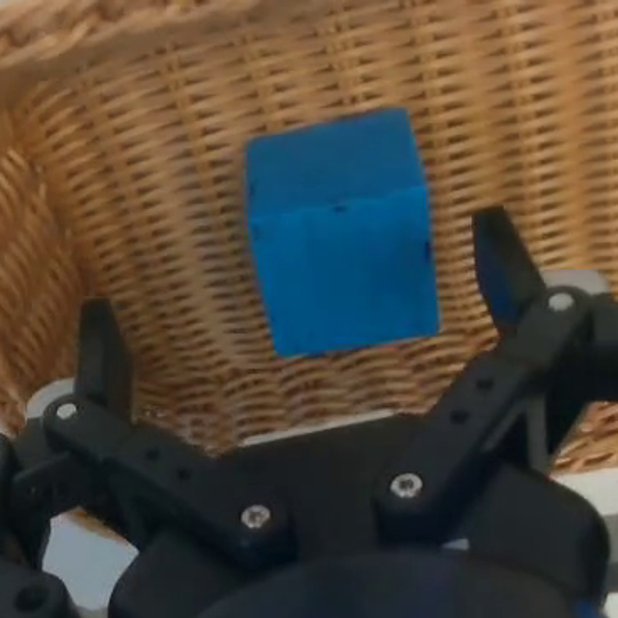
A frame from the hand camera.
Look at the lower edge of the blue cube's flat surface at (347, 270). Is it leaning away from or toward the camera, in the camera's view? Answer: away from the camera
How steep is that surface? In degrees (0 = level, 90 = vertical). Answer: 3°
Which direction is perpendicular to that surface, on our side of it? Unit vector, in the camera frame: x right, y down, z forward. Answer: (0.03, 0.62, -0.79)
